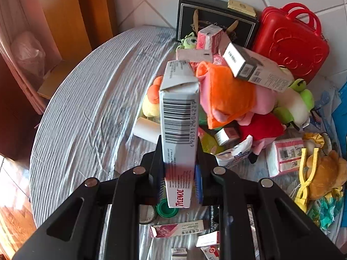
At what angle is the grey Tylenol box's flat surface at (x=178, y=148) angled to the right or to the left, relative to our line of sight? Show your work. Normal (right, down, forward): [-0.11, 0.58, -0.80]
Result: 7° to the left
